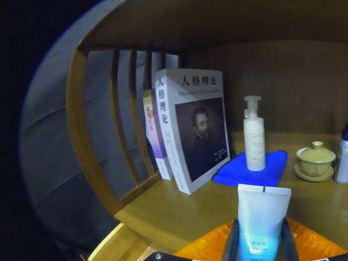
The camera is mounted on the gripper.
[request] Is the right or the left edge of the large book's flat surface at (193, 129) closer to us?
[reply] the left edge
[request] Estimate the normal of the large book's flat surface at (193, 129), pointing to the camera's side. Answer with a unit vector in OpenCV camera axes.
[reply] x=0.61, y=0.02, z=-0.79
